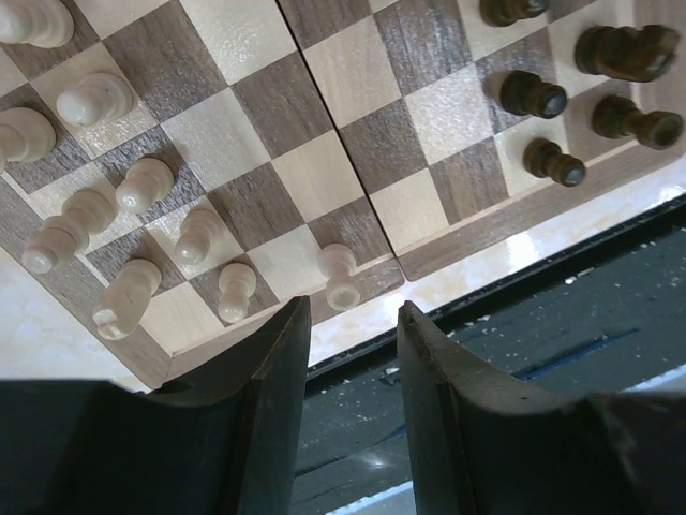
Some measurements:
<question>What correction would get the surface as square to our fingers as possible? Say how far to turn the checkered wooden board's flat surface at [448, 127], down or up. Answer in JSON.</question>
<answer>{"turn": "down", "degrees": 21}</answer>
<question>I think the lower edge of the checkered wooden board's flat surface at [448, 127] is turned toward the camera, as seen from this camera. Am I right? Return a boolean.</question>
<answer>false</answer>
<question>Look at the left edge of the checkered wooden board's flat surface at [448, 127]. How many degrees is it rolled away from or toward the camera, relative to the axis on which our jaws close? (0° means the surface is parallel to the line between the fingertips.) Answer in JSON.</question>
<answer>{"direction": "toward", "degrees": 9}</answer>
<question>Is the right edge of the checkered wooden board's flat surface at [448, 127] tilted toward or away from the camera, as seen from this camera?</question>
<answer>away</answer>
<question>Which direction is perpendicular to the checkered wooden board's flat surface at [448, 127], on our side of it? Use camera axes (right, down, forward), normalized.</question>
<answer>(0.13, 0.48, -0.87)</answer>
